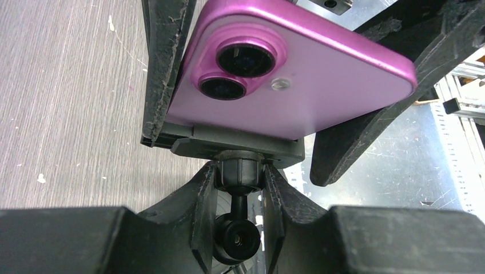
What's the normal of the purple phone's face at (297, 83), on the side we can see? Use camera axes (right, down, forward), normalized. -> x=-0.03, y=0.93, z=-0.36
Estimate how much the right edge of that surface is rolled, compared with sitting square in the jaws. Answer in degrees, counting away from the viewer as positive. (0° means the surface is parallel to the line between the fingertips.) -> -2
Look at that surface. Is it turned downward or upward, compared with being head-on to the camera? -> down
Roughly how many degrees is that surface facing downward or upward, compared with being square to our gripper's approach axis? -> down by 19°
